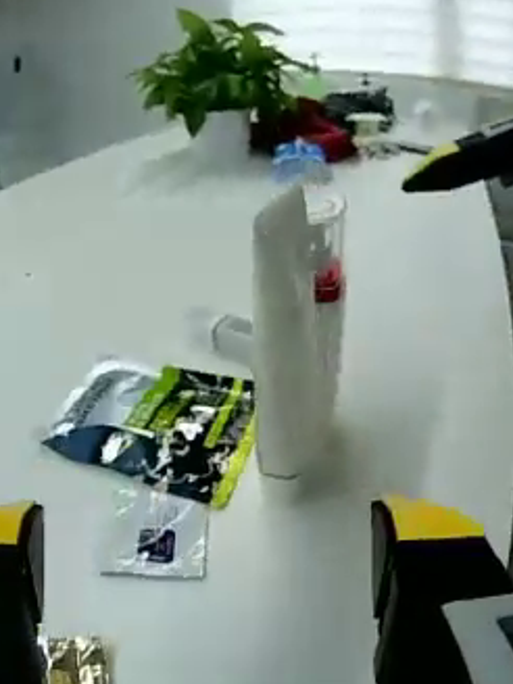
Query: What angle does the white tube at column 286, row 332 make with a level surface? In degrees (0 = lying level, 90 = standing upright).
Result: 89°.
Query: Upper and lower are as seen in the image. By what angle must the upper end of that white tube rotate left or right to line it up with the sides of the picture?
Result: Turn it 1° right.
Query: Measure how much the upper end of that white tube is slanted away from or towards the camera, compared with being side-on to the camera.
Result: 39° towards.
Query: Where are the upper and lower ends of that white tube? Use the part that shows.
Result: column 279, row 187 and column 285, row 478
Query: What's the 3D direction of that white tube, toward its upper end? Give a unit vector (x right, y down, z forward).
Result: (-0.05, -0.81, -0.58)
